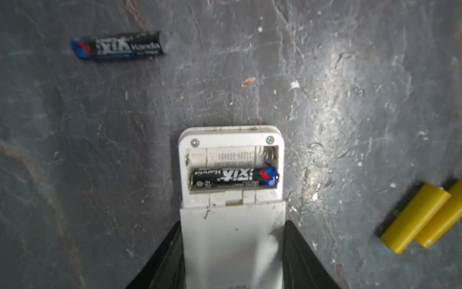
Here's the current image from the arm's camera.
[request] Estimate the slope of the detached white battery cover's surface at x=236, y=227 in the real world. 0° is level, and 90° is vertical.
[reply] 7 degrees
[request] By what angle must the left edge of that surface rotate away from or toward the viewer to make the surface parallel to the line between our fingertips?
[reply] Turn it away from the viewer by 3 degrees
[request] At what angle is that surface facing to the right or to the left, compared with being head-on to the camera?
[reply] Right by 6 degrees
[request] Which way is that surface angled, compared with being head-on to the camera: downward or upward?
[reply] Down
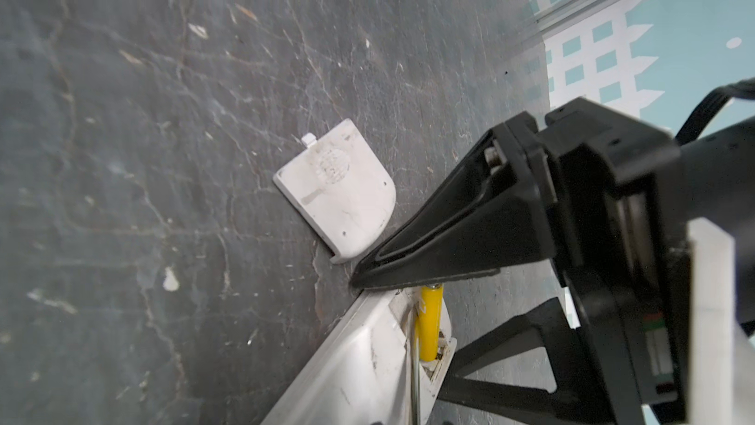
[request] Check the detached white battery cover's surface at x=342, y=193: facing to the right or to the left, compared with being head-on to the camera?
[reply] Right
